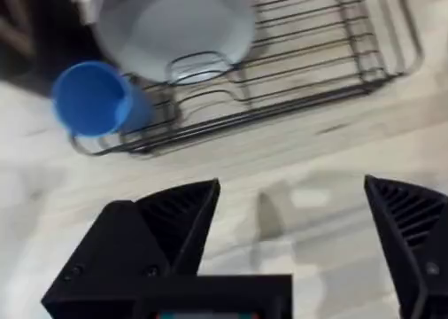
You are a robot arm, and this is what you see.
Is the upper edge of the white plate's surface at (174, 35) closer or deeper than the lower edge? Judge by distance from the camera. Closer.
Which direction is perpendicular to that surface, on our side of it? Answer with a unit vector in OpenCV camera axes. [0.17, 0.85, -0.50]
